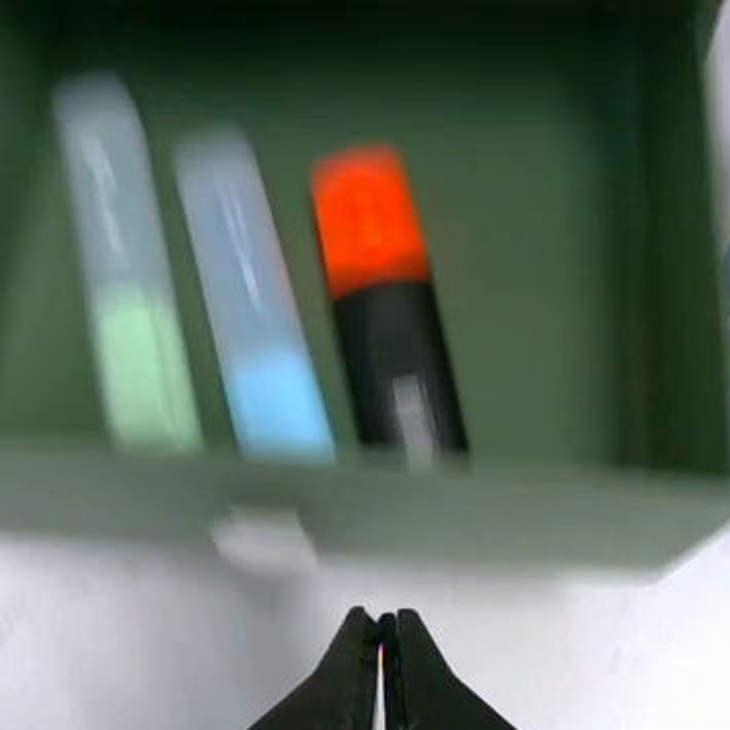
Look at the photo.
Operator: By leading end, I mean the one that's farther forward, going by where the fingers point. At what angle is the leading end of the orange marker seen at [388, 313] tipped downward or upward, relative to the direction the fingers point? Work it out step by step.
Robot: Ends: upper [361, 148]; lower [413, 466]
Axis, lower to upper (right, down, forward): (-0.13, -0.87, 0.48)
Fingers: (0.01, -0.63, 0.78)
Result: Up by 23 deg.
